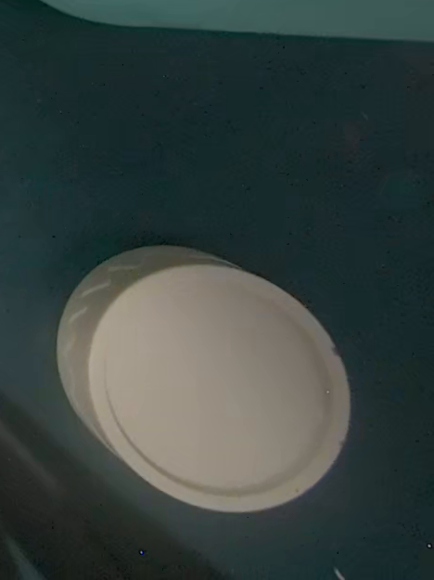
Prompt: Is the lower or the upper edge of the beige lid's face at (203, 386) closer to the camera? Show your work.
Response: Normal (right, down, forward): x=0.55, y=0.27, z=-0.79
Result: the upper edge

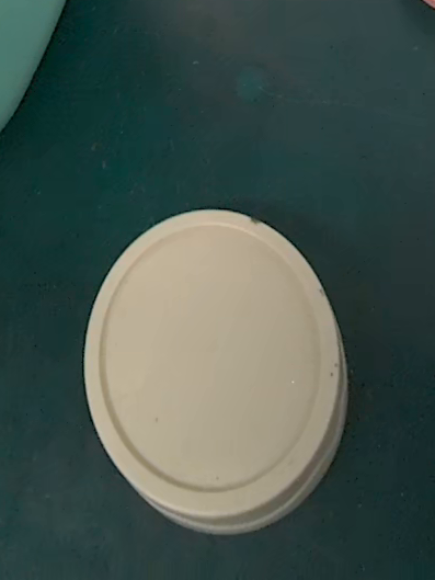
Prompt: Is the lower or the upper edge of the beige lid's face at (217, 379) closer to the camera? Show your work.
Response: Normal (right, down, forward): x=-0.20, y=-0.30, z=-0.93
Result: the lower edge

